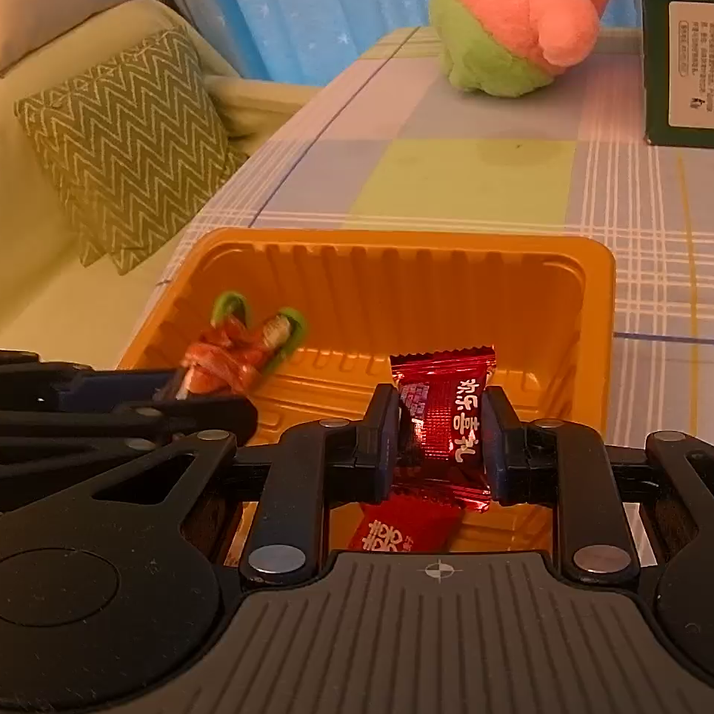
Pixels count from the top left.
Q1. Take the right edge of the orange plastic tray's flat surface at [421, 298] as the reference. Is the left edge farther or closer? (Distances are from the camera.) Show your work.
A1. Normal (right, down, forward): (-0.40, 0.61, -0.68)
Result: farther

